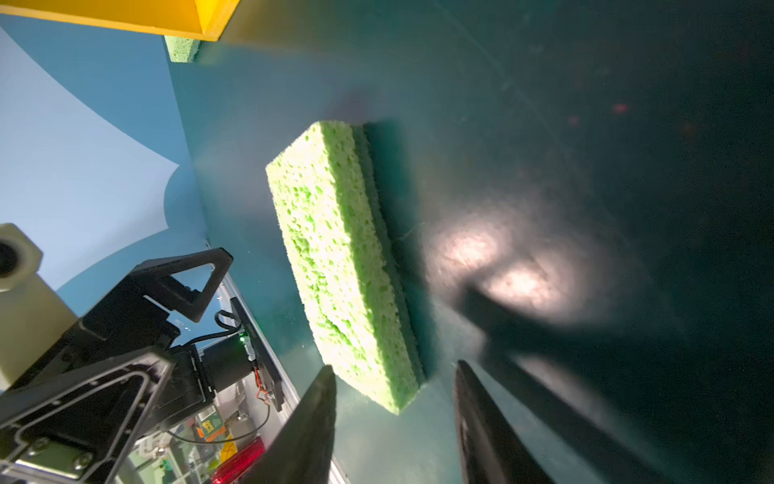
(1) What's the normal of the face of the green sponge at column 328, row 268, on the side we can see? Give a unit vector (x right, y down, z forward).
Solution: [-0.70, 0.27, -0.66]
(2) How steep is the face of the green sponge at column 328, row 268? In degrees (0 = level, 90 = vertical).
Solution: 3 degrees
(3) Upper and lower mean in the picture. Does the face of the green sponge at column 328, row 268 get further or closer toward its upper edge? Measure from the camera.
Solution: closer
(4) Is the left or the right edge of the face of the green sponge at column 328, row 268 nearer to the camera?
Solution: right
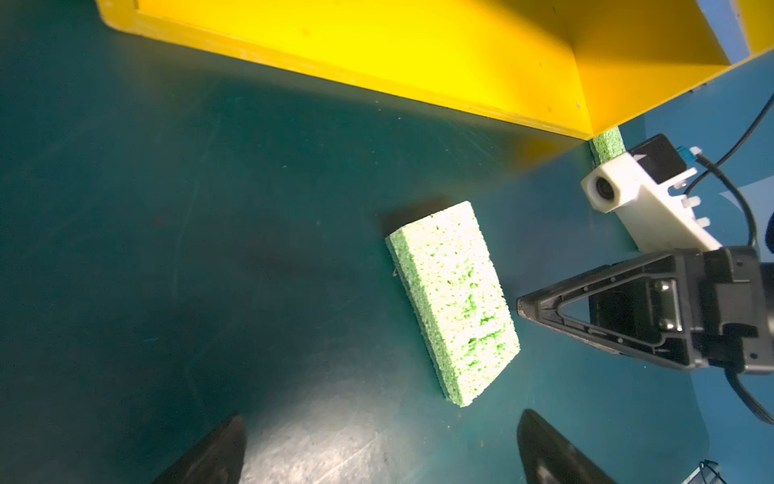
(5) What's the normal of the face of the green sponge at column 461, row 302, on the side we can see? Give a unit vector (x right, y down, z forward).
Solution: [0.50, -0.20, -0.84]
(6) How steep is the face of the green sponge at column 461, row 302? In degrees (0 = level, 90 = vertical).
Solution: 2 degrees
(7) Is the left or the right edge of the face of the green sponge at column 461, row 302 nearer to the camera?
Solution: left
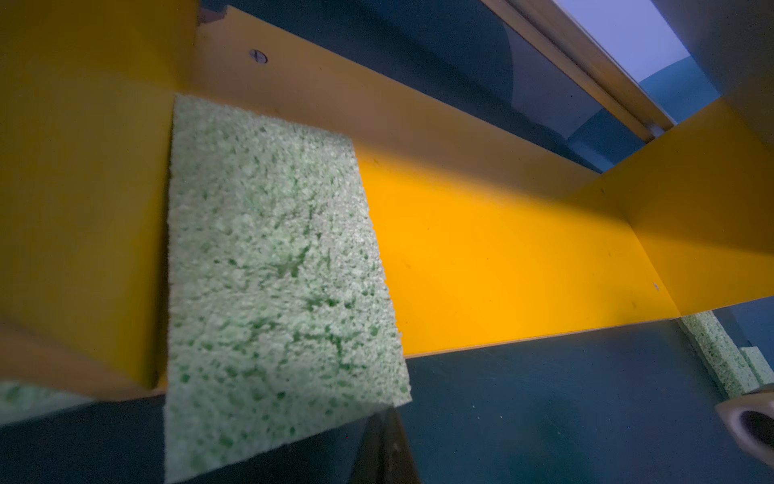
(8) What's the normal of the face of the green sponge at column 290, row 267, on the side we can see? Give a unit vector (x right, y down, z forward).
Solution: [0.45, -0.46, -0.76]
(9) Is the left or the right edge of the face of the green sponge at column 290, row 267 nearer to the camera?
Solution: left
